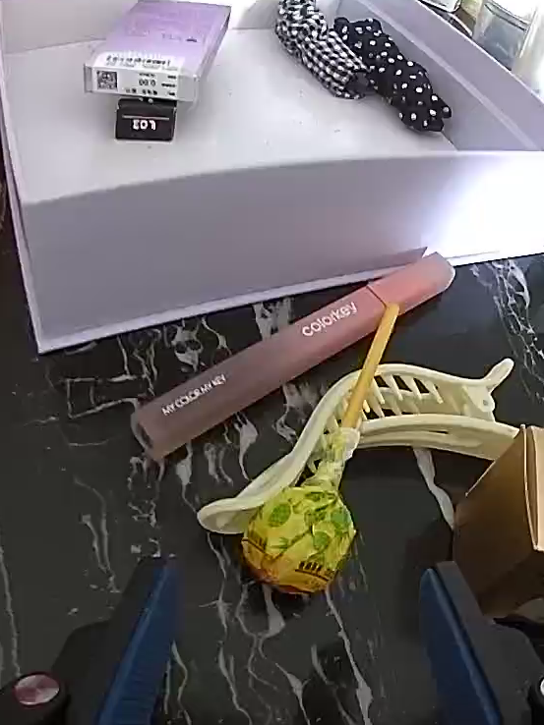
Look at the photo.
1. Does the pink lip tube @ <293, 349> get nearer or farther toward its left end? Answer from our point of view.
nearer
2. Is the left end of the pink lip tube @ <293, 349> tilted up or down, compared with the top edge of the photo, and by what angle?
30° down
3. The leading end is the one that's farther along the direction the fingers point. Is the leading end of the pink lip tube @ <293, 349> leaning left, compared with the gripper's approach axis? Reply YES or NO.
NO
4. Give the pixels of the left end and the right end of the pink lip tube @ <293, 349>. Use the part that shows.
<138, 439> and <450, 261>
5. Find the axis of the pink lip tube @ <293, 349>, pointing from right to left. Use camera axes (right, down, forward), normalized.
(-0.77, 0.44, -0.46)
